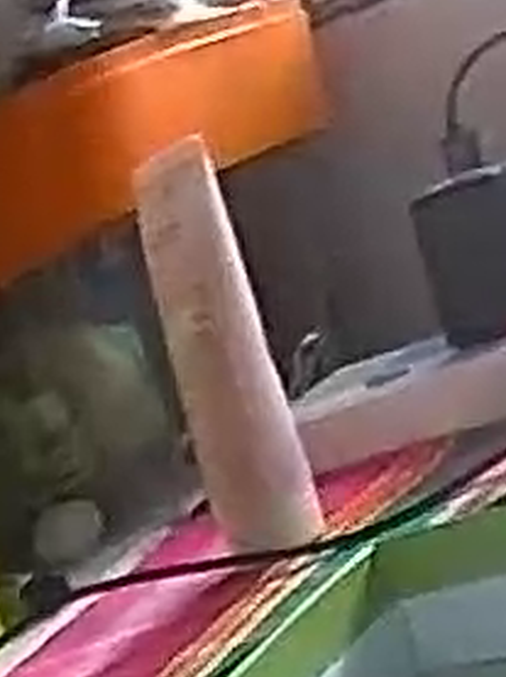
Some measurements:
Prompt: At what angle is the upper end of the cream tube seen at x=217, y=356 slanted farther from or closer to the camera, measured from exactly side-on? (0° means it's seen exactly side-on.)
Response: 2° closer

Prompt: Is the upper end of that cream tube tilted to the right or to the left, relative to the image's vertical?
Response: Left

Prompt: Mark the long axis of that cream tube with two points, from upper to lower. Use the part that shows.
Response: x=162, y=151 and x=284, y=560

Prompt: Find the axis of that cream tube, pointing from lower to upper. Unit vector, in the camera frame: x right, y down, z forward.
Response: x=-0.35, y=-0.94, z=-0.04

